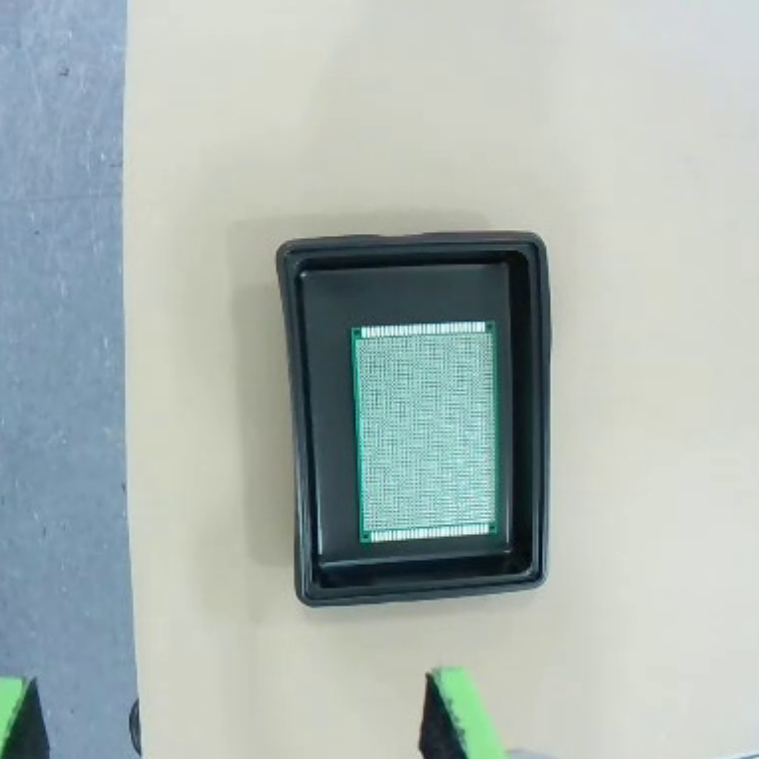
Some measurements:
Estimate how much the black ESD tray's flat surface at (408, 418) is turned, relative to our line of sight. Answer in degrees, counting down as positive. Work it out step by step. Normal (right, down, forward): x=0.15, y=0.09, z=-0.99
Result: 9
